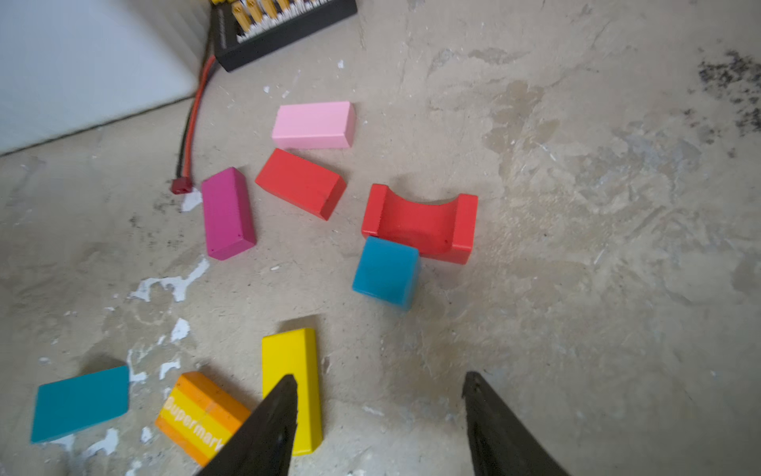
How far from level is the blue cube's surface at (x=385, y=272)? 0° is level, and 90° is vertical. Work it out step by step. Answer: Normal (right, down, forward): x=-0.20, y=-0.30, z=-0.93
Up: x=-0.19, y=-0.32, z=-0.93
Result: 1 degree
